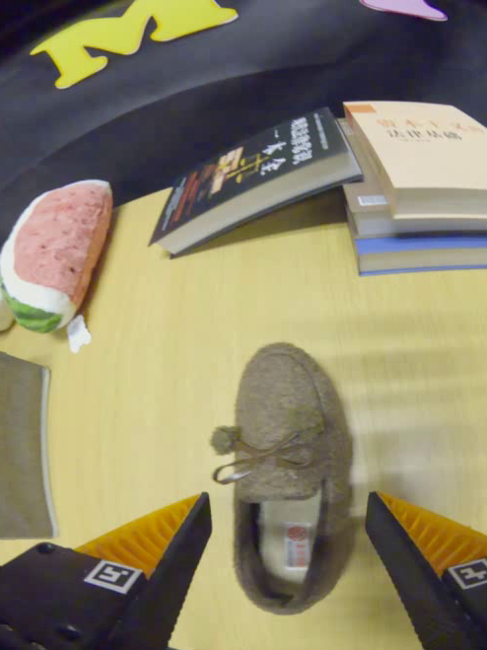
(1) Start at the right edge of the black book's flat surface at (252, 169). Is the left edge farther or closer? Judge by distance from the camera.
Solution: farther
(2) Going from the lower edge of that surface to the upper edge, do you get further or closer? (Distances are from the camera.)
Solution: further
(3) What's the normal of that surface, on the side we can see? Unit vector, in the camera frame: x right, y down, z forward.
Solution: [-0.61, -0.33, -0.72]
